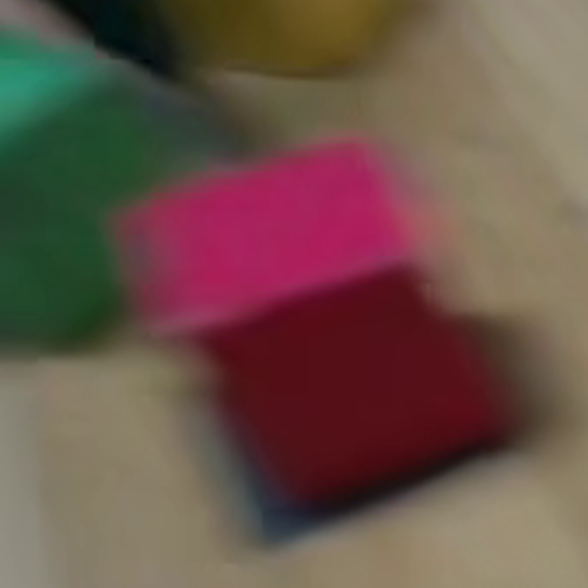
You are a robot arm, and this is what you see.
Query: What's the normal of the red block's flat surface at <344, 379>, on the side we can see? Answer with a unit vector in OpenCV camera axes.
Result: x=0.11, y=0.44, z=-0.89
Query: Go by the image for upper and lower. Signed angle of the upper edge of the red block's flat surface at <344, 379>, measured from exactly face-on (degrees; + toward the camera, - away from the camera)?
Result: 29
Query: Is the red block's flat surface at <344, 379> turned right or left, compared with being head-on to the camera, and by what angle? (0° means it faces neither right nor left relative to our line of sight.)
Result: Right by 9 deg
